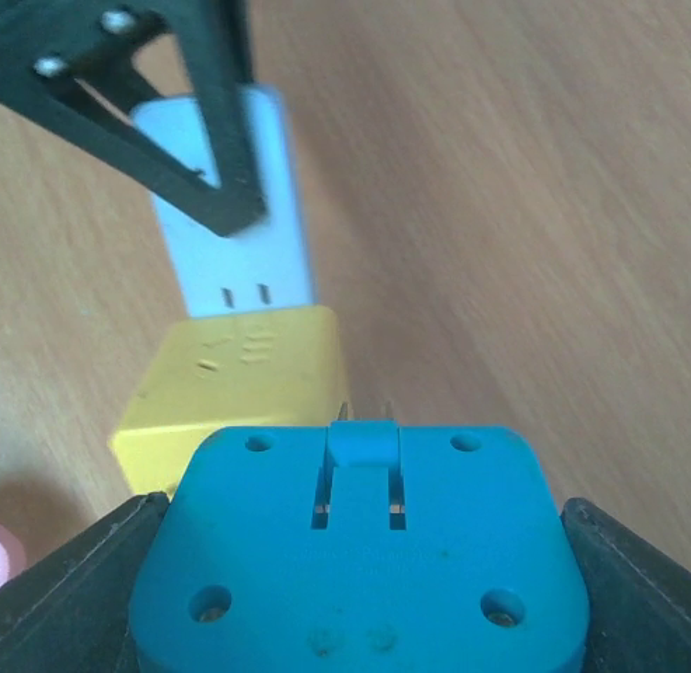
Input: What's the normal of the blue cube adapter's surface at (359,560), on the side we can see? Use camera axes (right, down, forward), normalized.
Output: x=-0.02, y=-0.89, z=-0.46
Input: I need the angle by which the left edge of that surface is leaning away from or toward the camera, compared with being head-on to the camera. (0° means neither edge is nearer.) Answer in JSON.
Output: {"direction": "away", "degrees": 1}
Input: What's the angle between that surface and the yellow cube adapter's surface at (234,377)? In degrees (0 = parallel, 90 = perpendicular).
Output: 10°.
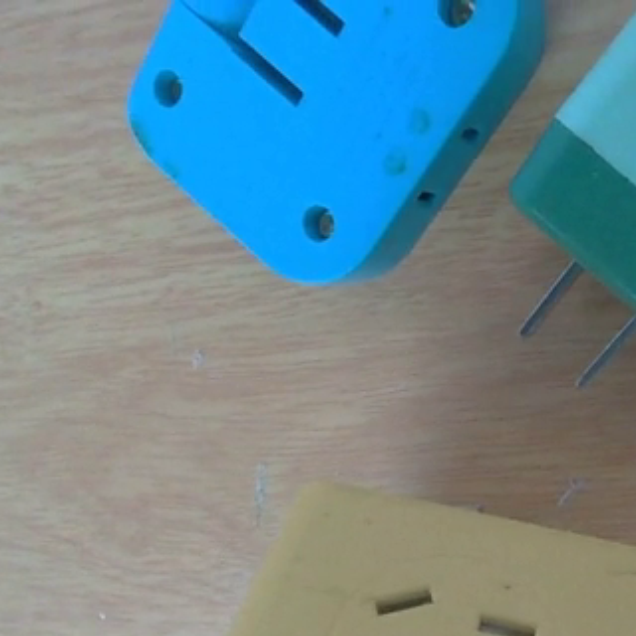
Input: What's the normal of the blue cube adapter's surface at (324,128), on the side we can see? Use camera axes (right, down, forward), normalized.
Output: x=-0.51, y=0.10, z=-0.86
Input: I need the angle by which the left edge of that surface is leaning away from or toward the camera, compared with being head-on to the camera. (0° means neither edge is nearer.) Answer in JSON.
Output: {"direction": "away", "degrees": 30}
